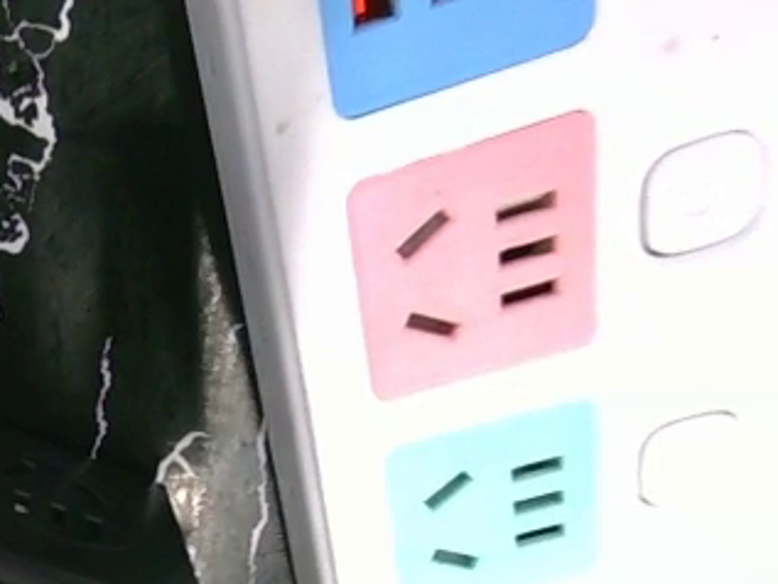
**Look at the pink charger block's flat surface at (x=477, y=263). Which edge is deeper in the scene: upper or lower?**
The lower edge.

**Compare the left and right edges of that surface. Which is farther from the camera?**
The right edge.

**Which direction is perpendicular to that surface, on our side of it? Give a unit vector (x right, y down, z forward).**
(0.32, 0.24, -0.92)

